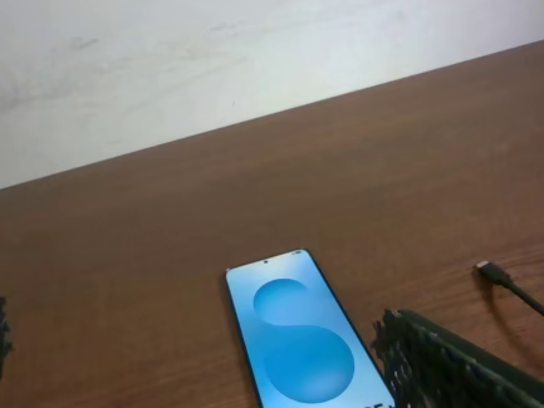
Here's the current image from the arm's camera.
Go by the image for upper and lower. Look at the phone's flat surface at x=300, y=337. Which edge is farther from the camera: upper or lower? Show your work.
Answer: Normal (right, down, forward): (-0.15, -0.81, -0.57)
Result: upper
